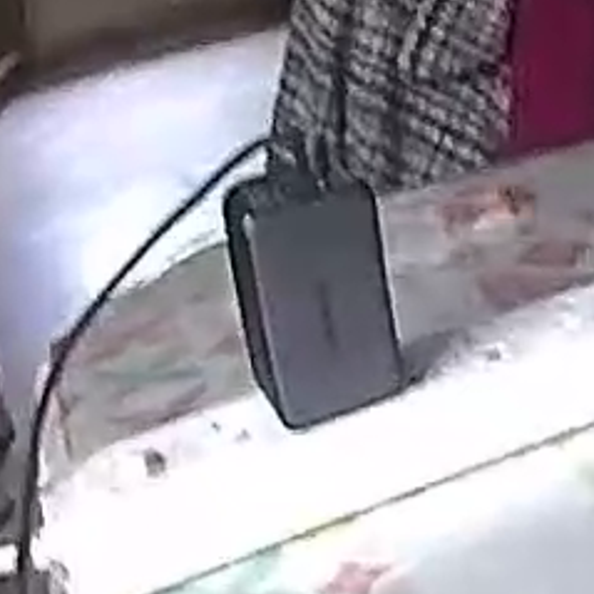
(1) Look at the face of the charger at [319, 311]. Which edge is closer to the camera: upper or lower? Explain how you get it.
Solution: Normal (right, down, forward): (0.21, 0.27, -0.94)
Result: upper
